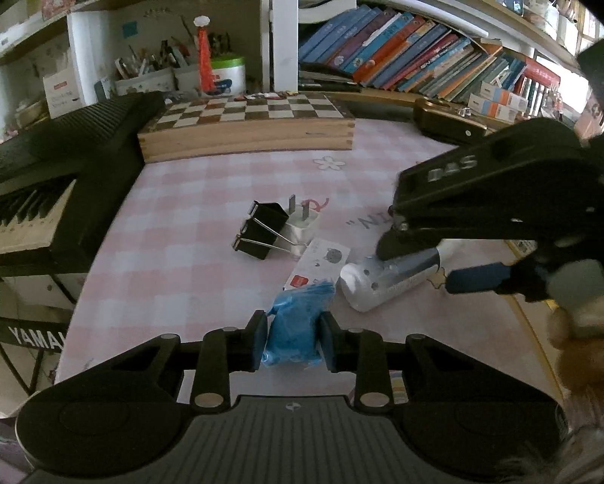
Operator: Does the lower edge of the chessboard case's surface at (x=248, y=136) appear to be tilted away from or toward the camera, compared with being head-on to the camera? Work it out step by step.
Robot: Normal (right, down, forward): (0.13, 0.58, -0.80)
Result: away
